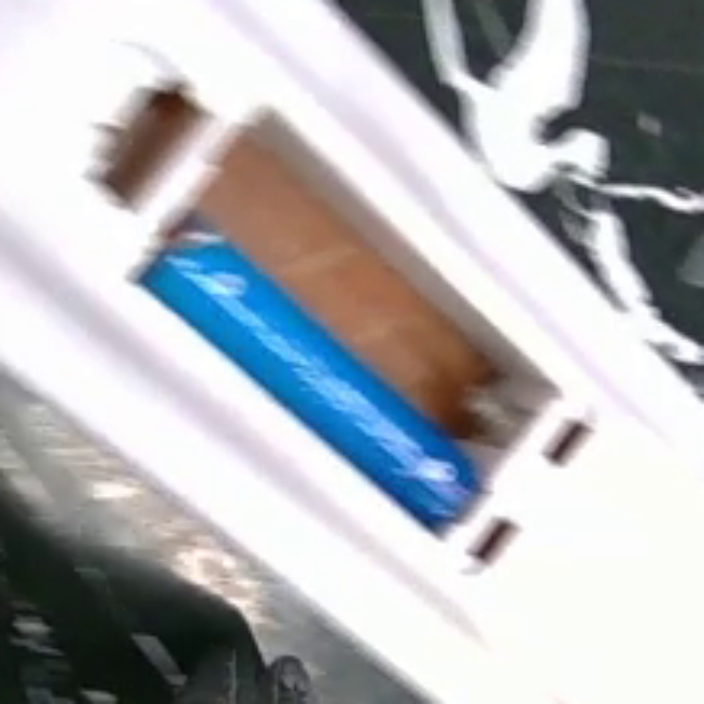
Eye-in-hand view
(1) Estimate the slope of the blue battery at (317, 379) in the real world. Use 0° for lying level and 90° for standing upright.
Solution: 1 degree
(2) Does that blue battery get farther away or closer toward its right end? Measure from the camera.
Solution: Farther away
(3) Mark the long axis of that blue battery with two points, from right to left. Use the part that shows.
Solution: (466, 508) and (166, 248)
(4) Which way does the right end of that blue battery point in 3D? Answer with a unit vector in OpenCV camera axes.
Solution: (0.68, 0.61, 0.40)
